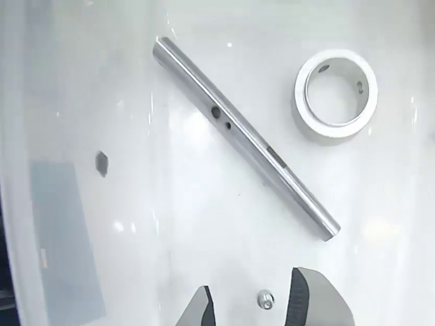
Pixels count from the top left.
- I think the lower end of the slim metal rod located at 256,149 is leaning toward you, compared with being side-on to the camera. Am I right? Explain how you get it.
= Ends: lower 335,235; upper 153,42
Axis, upper to lower (right, down, forward): [0.70, 0.68, -0.20]
Result: yes
